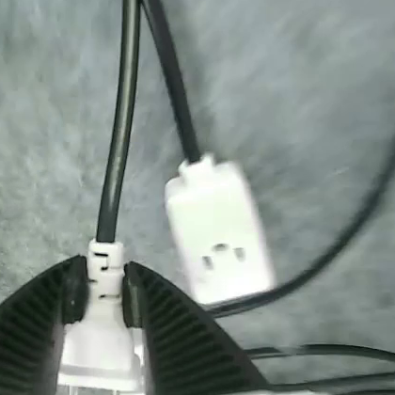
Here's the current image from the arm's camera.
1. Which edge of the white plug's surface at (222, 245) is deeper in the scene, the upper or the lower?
lower
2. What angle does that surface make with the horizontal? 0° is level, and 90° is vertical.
4 degrees
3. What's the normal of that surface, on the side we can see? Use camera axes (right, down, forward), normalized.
(0.09, 0.41, -0.91)
